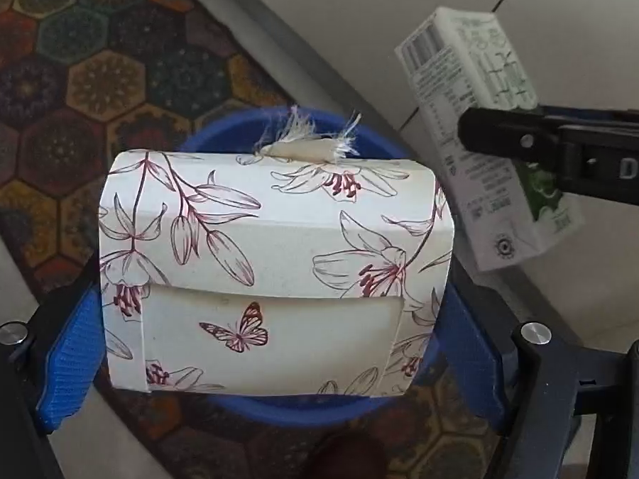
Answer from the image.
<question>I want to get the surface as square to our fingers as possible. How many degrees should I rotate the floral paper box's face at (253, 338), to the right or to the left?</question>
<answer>turn it 3° left</answer>
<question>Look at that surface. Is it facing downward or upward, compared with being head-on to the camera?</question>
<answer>down</answer>
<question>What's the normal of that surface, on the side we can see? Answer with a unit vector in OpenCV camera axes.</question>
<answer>[0.16, 0.43, -0.89]</answer>
